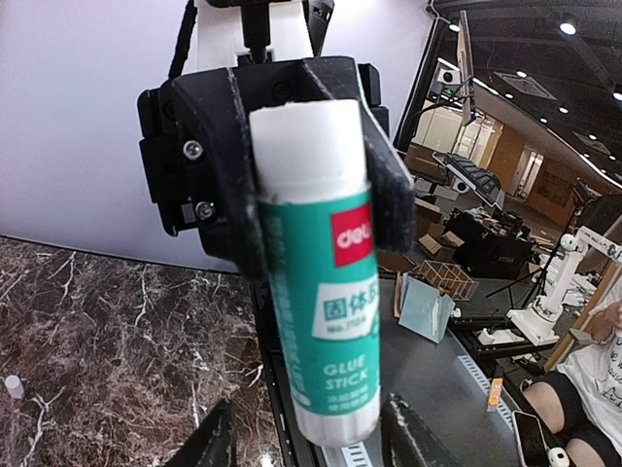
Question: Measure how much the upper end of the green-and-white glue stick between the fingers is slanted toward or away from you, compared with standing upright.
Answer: Away from me by 1 deg

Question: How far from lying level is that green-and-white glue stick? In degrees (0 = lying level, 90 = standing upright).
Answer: 67 deg

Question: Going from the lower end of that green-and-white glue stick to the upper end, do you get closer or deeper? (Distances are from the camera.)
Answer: Closer

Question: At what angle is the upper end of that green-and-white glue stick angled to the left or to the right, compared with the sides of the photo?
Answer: To the left by 5 deg

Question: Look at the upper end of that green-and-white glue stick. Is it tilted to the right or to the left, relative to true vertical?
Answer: To the left

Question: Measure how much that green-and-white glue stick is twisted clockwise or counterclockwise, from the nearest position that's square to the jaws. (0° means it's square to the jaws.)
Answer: Counterclockwise by 5 deg

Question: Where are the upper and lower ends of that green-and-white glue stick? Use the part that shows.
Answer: (305, 101) and (335, 446)

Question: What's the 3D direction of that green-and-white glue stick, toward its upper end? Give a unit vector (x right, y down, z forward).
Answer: x=-0.10, y=-0.95, z=-0.30

